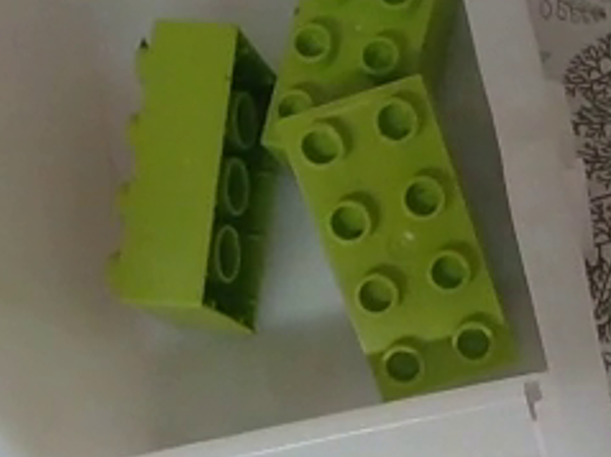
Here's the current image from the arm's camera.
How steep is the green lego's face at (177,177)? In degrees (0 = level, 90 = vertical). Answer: 0 degrees
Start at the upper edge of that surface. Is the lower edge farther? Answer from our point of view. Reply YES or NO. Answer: NO
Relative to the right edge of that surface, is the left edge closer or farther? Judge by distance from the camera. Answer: farther
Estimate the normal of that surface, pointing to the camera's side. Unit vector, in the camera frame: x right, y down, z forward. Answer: x=-0.32, y=-0.29, z=-0.90
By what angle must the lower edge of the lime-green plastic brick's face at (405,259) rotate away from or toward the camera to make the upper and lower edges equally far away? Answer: turn it toward the camera by 6 degrees
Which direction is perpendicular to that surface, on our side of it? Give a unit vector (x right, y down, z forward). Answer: x=-0.20, y=0.08, z=-0.98
